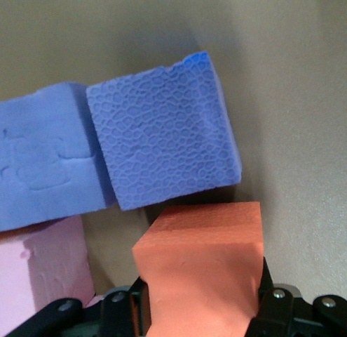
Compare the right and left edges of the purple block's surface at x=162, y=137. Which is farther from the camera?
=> left
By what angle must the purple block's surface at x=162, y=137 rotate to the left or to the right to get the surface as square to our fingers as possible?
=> turn it 4° right
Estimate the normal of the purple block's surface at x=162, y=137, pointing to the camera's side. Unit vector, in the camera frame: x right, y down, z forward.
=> (-0.25, 0.10, -0.96)
